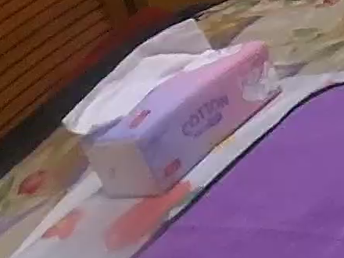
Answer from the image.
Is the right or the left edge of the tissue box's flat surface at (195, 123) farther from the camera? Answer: Right.
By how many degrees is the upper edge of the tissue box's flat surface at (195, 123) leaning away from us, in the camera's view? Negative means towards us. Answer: 2
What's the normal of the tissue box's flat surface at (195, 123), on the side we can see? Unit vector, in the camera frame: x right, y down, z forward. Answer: (0.61, -0.02, -0.80)
